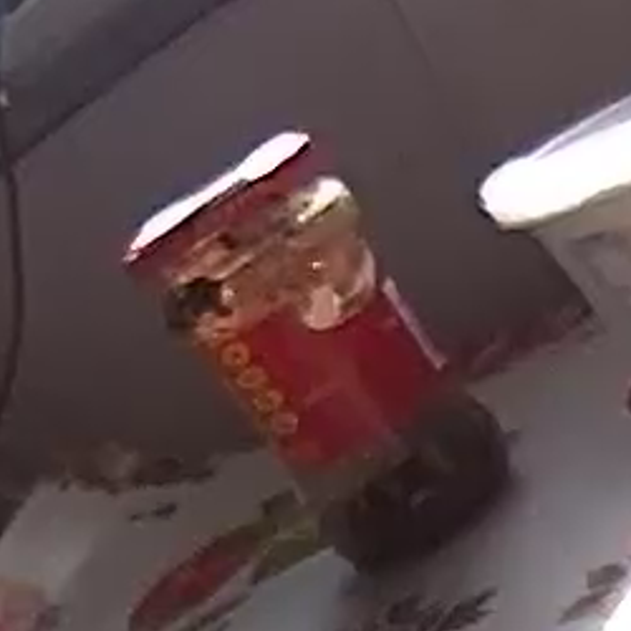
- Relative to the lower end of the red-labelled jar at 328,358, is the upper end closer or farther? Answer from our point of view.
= Closer.
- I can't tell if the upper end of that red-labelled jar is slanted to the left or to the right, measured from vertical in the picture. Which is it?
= To the left.
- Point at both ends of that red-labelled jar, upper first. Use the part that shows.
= 210,176 and 448,541
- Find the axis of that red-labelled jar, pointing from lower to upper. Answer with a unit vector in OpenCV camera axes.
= [-0.54, -0.83, -0.16]
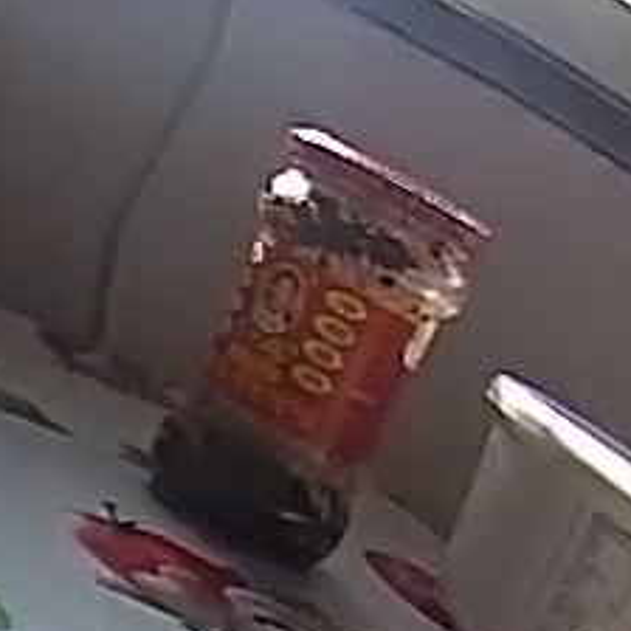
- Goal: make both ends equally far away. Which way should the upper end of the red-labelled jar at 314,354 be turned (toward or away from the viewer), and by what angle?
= Turn it 7 degrees away from the viewer.
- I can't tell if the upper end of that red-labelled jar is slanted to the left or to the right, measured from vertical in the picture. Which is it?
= To the right.
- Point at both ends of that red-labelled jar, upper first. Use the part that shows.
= 387,164 and 236,545
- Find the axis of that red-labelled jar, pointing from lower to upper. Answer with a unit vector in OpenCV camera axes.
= [0.40, -0.91, -0.10]
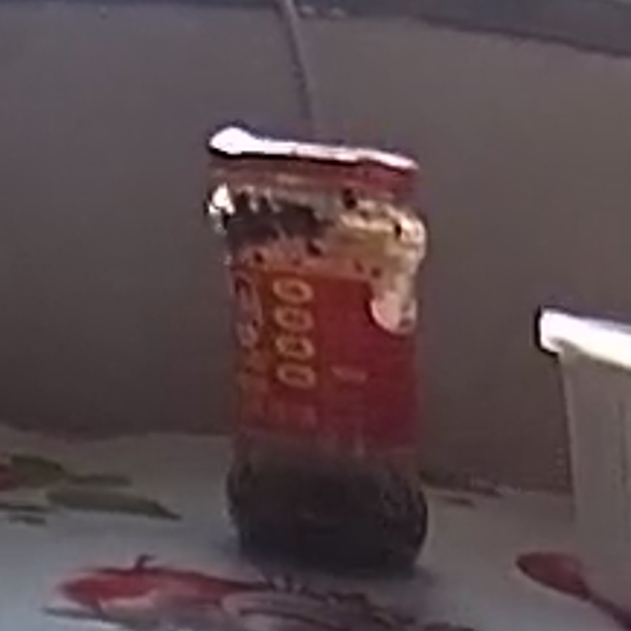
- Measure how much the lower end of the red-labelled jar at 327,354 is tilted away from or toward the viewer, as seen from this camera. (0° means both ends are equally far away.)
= 8 degrees away from the viewer.
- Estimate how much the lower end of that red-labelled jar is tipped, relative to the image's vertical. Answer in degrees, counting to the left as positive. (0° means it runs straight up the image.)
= -2
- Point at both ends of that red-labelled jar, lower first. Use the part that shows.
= 331,571 and 312,138
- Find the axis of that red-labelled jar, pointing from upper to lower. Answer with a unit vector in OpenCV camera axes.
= [-0.03, 0.99, 0.12]
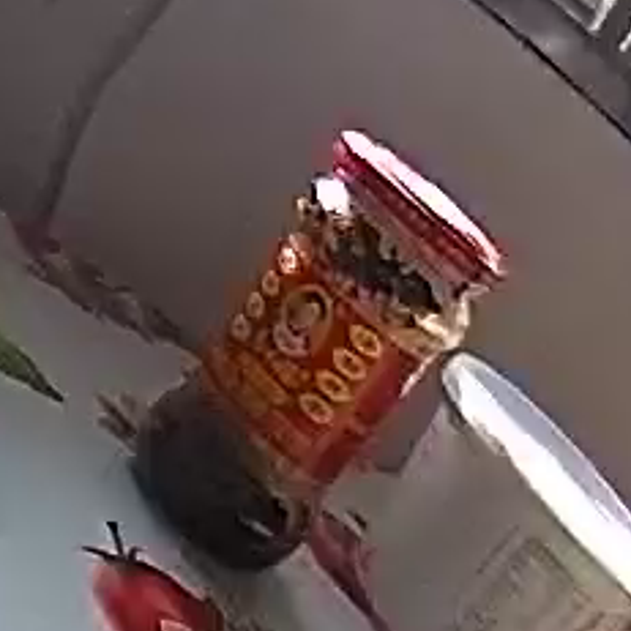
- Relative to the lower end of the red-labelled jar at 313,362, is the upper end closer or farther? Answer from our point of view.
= Closer.
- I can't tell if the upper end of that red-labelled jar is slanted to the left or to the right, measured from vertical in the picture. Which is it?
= To the right.
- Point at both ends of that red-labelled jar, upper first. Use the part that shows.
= 440,189 and 178,531
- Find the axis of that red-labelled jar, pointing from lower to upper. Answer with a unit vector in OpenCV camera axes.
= [0.63, -0.75, -0.19]
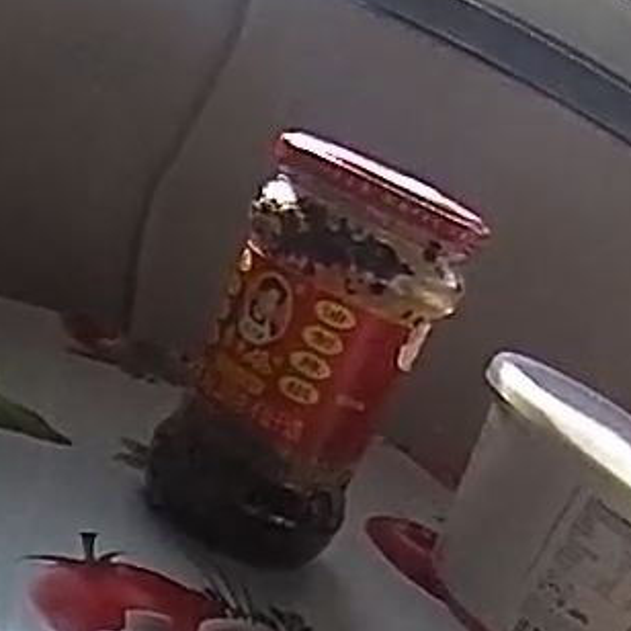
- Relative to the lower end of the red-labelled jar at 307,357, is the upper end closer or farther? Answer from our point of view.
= Closer.
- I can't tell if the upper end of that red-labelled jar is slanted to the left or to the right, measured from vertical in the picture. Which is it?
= To the right.
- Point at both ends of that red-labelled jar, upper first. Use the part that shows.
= 399,168 and 212,549
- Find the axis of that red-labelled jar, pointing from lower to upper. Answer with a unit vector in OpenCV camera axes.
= [0.43, -0.88, -0.19]
